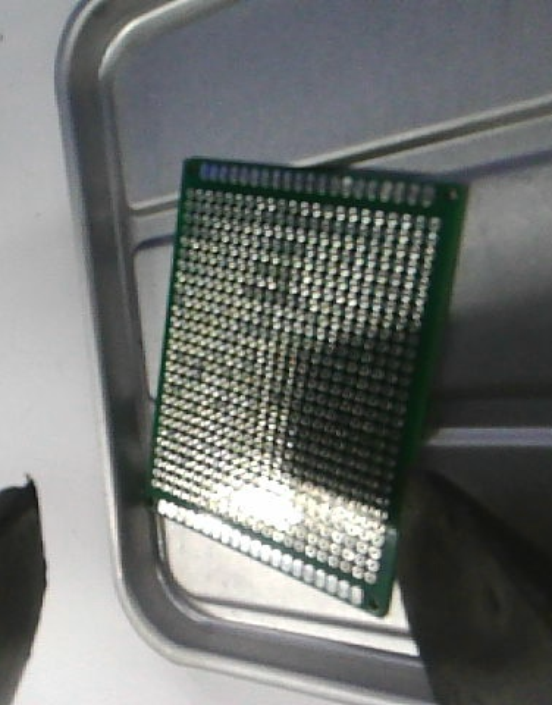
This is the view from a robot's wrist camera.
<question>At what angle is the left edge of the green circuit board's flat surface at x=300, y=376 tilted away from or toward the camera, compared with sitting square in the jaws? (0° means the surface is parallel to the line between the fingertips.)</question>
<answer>36 deg away from the camera.</answer>
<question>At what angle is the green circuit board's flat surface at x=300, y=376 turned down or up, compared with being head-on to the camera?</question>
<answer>8 deg down.</answer>
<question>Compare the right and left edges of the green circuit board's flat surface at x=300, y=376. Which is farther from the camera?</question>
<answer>The left edge.</answer>
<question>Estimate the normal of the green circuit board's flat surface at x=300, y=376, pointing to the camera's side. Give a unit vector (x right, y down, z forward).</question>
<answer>x=-0.52, y=0.10, z=-0.85</answer>
